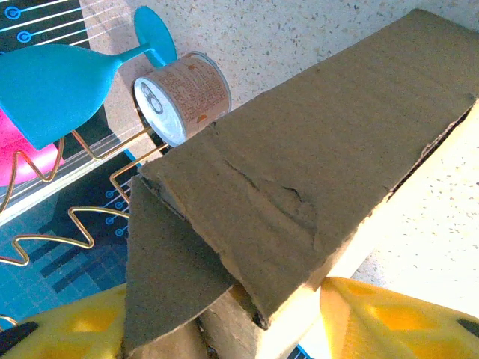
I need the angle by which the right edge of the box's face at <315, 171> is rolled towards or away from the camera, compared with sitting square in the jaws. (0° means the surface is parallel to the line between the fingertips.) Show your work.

Normal (right, down, forward): x=0.03, y=-0.56, z=-0.83
Line between the fingertips: x=1.00, y=-0.01, z=-0.01
Result: 3° away from the camera

